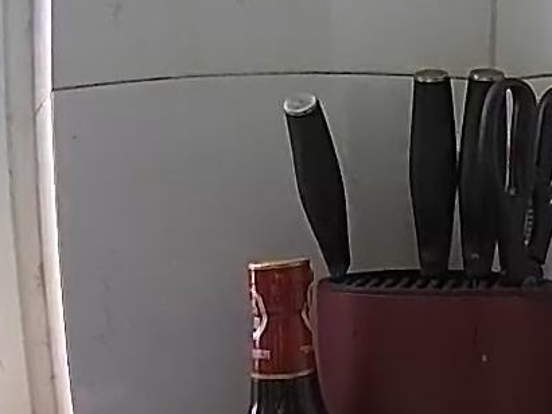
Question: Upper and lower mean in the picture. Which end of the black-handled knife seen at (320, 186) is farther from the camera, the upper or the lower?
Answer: the lower end

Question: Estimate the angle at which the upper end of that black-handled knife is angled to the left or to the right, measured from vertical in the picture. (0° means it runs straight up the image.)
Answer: to the left by 13 deg

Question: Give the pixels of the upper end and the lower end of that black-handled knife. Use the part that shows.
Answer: (300, 95) and (341, 277)

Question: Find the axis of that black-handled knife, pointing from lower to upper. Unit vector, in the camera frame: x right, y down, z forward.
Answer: (-0.22, -0.86, -0.45)

